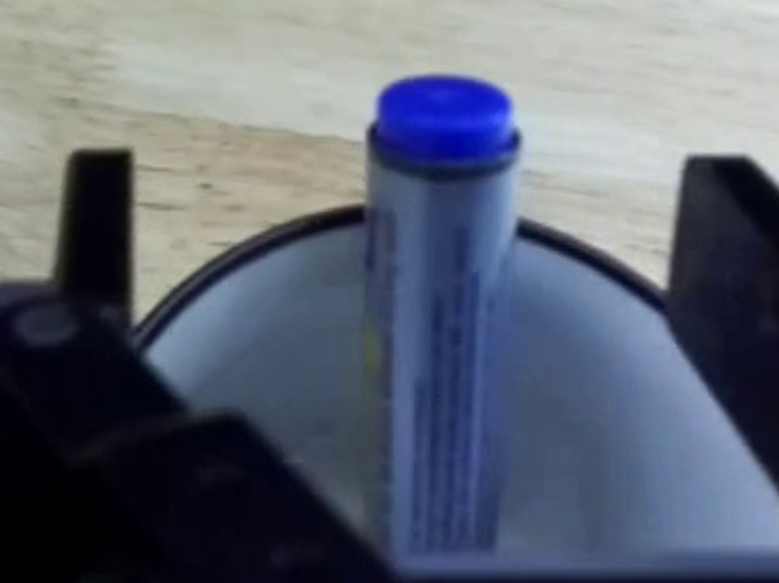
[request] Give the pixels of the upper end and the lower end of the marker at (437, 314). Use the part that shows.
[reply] (439, 76) and (435, 564)
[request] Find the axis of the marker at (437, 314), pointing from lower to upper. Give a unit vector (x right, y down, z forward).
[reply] x=0.01, y=-0.91, z=-0.41
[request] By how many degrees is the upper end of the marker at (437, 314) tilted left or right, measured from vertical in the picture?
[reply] 0°
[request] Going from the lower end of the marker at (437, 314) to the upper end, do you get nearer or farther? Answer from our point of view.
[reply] Nearer
